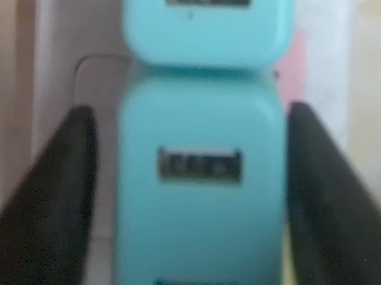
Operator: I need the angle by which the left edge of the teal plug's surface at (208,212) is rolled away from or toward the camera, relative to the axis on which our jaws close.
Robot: away by 2 deg
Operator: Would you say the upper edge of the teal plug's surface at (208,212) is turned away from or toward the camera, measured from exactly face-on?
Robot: toward
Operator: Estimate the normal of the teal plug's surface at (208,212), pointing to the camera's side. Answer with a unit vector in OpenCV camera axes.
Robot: [-0.02, 0.44, -0.90]
